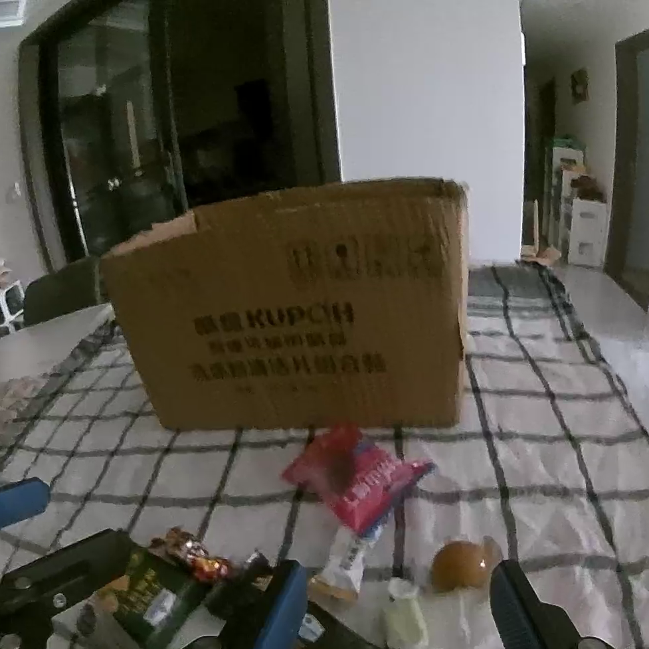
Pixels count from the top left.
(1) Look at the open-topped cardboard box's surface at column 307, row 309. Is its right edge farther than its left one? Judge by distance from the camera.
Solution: no
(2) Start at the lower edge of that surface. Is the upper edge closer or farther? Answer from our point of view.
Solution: closer
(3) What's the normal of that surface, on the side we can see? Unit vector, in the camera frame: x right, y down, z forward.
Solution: (-0.21, 0.45, -0.87)
